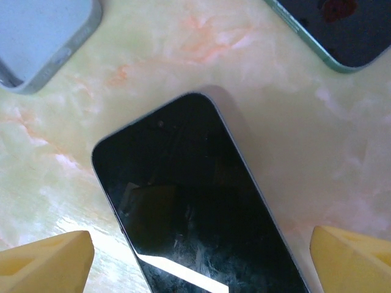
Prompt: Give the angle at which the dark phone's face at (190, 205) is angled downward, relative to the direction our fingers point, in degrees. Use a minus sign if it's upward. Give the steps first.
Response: Normal (right, down, forward): (-0.15, 0.00, -0.99)
Fingers: (0.01, -0.42, 0.91)
Result: -25

